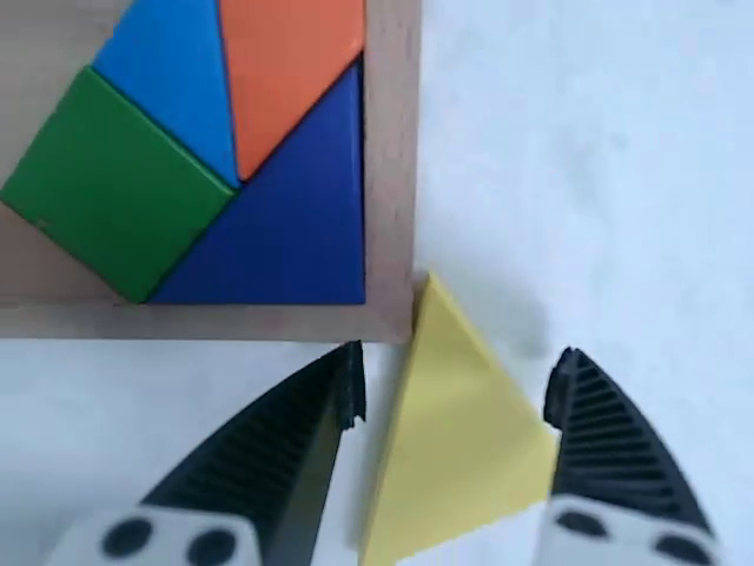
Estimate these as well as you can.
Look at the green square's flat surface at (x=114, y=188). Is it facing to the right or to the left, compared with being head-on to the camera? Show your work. Normal (right, down, forward): (-0.10, 0.37, -0.92)
Result: Left
